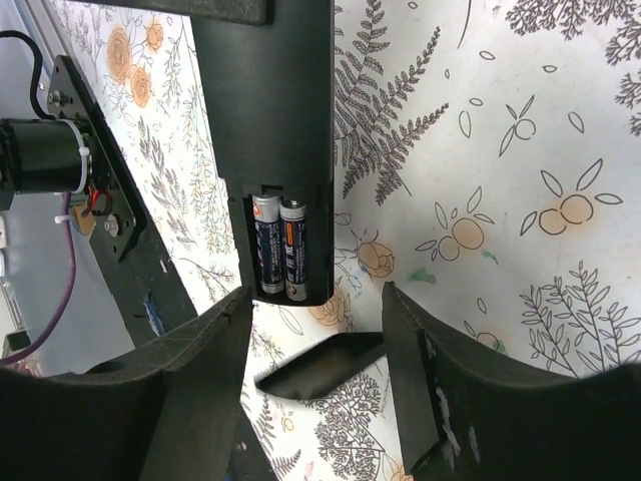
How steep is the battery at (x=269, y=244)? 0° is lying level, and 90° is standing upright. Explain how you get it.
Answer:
Ends: lower (x=274, y=293); upper (x=264, y=194)
Axis, upper to lower (right, down, forward): (0.01, 0.83, 0.56)
Up: (-0.64, 0.15, -0.75)
Result: 17°
